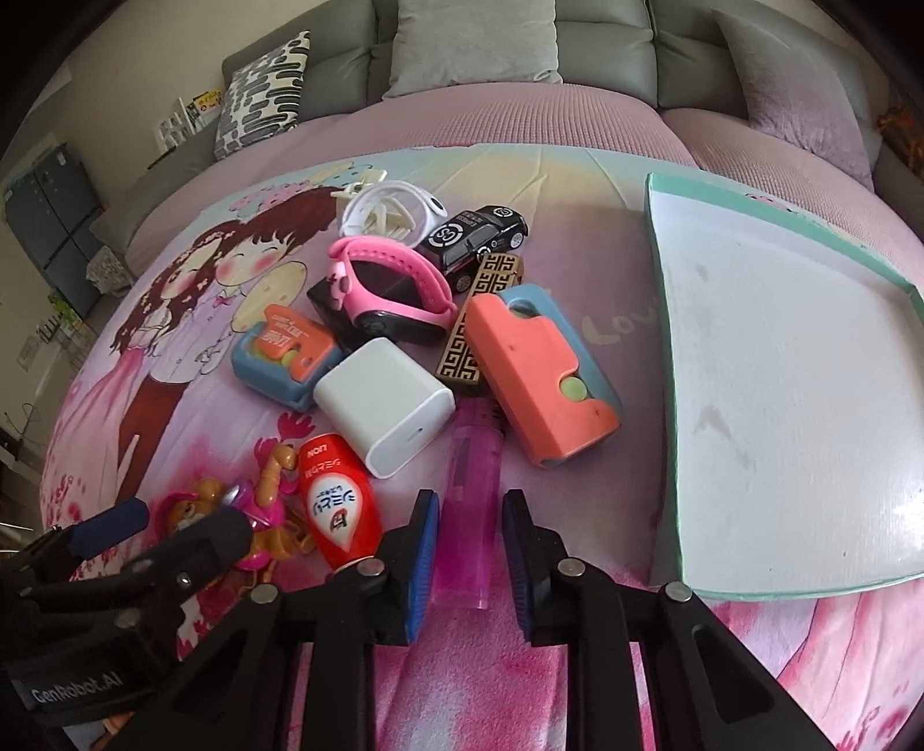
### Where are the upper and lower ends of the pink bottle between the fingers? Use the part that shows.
(481, 397) and (457, 606)

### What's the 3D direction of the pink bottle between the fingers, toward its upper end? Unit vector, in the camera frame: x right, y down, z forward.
(0.12, -0.80, 0.59)

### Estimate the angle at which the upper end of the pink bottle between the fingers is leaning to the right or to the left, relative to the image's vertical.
7 degrees to the right

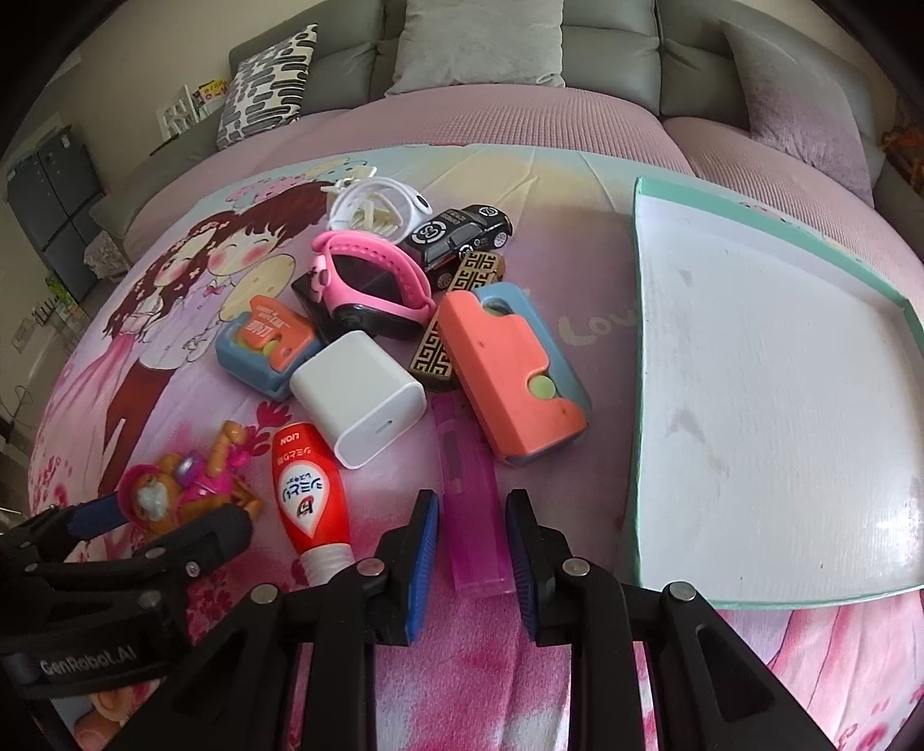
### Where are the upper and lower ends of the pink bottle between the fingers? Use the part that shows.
(451, 392) and (484, 597)

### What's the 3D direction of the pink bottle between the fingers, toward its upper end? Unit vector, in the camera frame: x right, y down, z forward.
(-0.14, -0.76, 0.63)

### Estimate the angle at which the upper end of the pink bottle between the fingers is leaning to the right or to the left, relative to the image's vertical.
9 degrees to the left

